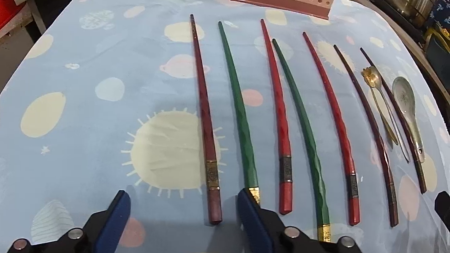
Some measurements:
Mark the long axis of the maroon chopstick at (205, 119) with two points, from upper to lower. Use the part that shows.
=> (191, 14) and (215, 225)
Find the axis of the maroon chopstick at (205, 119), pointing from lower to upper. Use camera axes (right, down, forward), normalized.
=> x=-0.14, y=-0.84, z=0.52
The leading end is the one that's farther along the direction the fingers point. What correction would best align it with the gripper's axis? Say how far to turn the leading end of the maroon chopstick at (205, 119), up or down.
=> Turn it 45 deg down.
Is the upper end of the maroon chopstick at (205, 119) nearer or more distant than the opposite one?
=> More distant.
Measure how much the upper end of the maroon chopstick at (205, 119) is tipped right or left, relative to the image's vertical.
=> 7 deg left.
